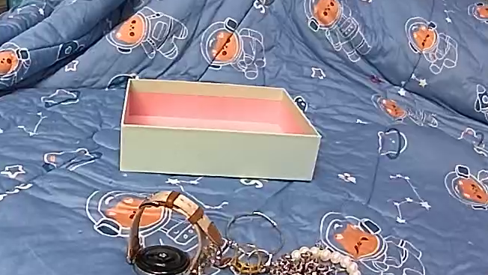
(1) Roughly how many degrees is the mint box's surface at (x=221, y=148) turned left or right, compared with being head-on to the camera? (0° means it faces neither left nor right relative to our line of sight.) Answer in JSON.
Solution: {"direction": "right", "degrees": 9}
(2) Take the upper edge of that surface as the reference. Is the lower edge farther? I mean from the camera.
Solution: Yes.
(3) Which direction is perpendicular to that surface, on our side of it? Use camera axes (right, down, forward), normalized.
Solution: (0.18, 0.38, -0.91)
